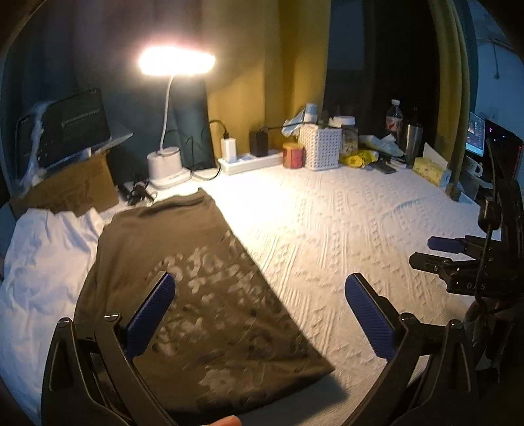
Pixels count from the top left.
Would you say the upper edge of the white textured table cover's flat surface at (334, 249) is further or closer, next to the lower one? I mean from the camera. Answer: further
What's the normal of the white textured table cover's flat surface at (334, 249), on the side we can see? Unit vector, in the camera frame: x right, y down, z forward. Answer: x=-0.03, y=-0.82, z=-0.57
